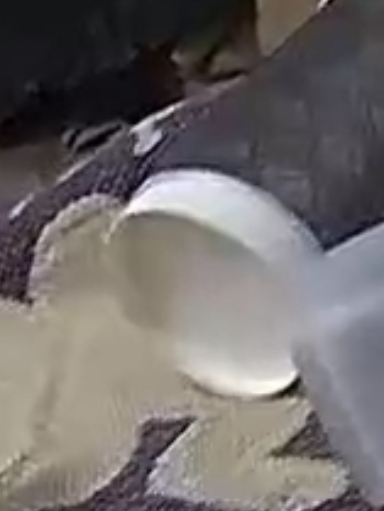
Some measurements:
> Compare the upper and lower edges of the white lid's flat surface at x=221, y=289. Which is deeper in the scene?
lower
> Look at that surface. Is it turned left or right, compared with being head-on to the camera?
left
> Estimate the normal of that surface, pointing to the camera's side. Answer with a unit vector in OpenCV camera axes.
(-0.64, 0.44, -0.63)
